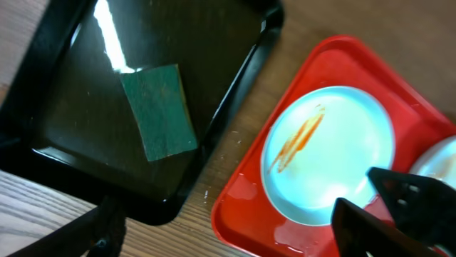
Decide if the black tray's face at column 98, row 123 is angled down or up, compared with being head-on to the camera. down
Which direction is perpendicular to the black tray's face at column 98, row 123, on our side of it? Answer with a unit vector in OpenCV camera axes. x=0.19, y=0.19, z=-0.96
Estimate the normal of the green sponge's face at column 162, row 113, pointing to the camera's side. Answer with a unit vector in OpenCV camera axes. x=0.13, y=0.23, z=-0.97
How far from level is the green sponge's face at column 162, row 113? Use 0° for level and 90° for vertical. 4°
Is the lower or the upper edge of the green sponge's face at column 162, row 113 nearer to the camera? the upper edge
